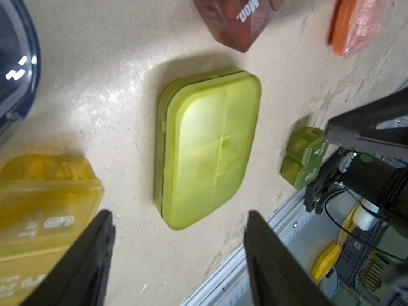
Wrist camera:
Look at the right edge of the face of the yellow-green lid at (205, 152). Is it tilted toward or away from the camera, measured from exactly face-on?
Away from the camera
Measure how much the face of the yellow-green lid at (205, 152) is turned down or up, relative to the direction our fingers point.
1 deg up
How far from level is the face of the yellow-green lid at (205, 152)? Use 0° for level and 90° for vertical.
2 deg
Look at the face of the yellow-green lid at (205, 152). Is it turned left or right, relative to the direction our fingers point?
Right
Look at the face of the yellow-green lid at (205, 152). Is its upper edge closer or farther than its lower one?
Closer
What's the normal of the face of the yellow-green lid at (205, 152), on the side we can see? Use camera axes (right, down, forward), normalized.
[0.61, 0.53, -0.60]
